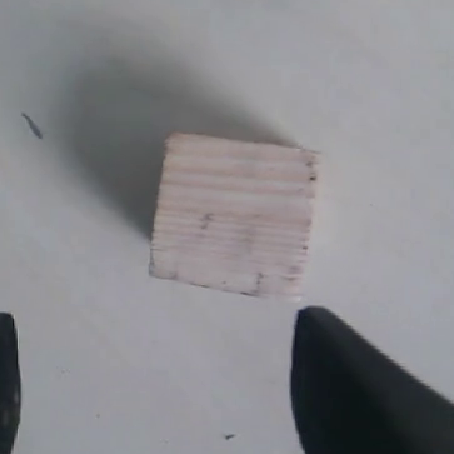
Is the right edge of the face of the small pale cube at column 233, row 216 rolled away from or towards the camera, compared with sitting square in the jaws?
towards the camera
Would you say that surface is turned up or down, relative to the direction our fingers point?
up
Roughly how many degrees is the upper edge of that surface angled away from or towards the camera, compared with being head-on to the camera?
towards the camera by 3°
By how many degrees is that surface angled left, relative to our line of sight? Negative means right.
4
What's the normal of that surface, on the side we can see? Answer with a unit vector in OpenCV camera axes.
[-0.08, 0.07, -0.99]
